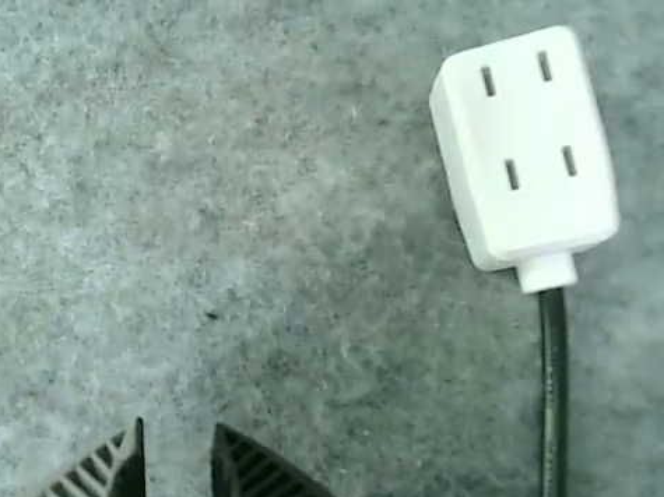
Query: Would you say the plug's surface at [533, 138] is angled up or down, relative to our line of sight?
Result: Up
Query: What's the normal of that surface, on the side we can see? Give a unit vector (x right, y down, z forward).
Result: x=-0.11, y=-0.19, z=-0.98
